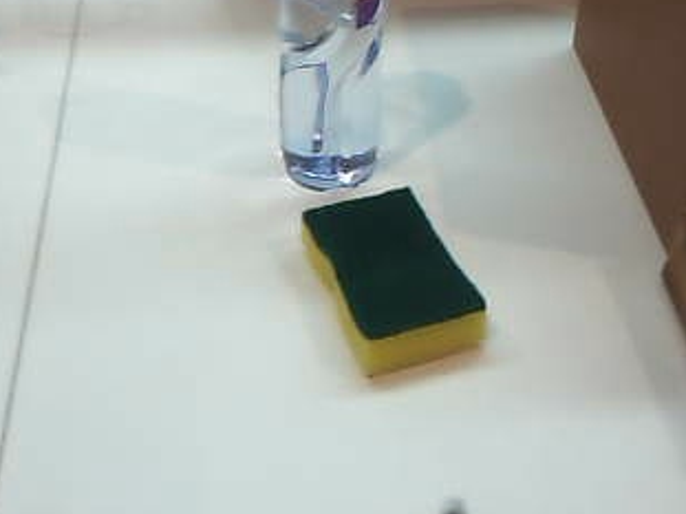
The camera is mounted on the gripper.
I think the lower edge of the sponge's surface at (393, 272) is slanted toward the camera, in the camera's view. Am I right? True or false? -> True.
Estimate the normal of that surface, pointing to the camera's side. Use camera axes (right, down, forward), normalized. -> (0.01, -0.70, -0.72)
